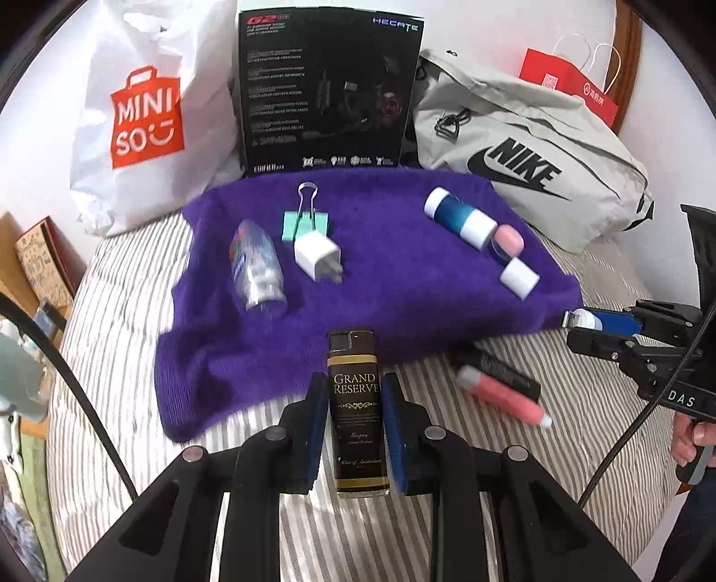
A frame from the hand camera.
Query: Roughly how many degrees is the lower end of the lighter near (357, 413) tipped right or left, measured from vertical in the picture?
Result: 3 degrees right
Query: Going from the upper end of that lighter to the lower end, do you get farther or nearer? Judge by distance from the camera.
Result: Nearer
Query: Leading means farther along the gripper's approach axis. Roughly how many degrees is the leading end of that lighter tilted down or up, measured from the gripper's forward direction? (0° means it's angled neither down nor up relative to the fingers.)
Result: 44 degrees up
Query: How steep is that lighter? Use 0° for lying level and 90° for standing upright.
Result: 3 degrees
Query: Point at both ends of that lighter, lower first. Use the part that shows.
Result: (361, 495) and (353, 329)
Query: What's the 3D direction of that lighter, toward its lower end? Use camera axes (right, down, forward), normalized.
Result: (0.05, 0.82, -0.57)
